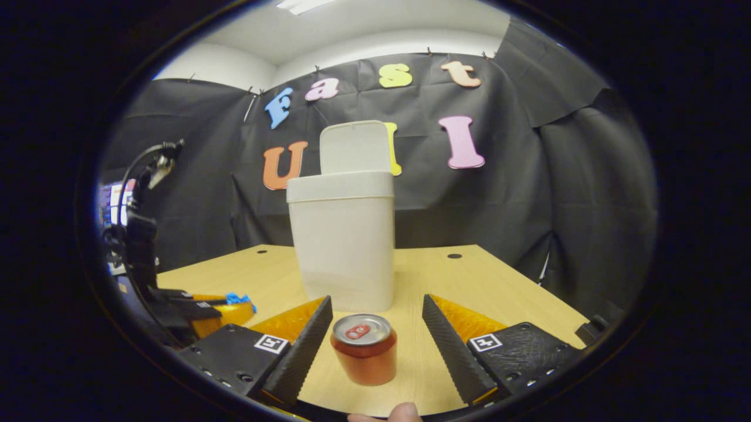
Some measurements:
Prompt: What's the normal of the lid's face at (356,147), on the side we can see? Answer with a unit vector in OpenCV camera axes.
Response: (-0.13, 0.11, -0.99)

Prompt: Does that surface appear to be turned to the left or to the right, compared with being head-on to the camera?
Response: to the left

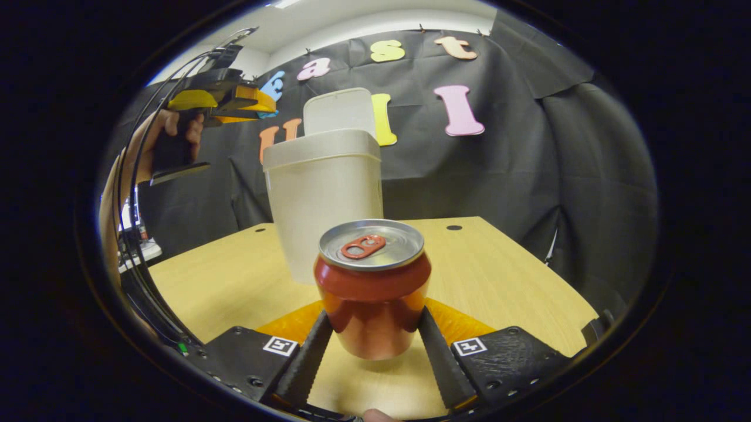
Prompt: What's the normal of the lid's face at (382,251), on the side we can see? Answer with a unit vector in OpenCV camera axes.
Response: (-0.03, -0.92, -0.39)

